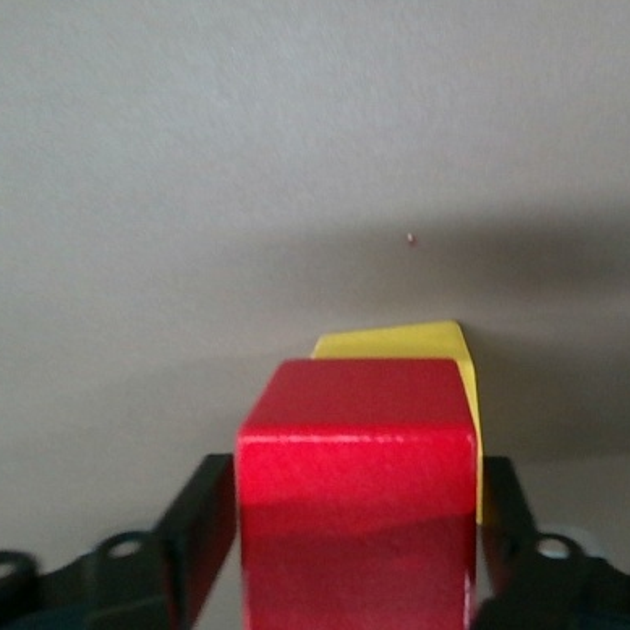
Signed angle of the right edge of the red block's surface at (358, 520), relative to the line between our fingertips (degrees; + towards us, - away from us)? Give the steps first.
Normal (right, down, forward): x=-0.12, y=0.21, z=-0.97
Line between the fingertips: x=0.99, y=-0.01, z=-0.13
Result: 0
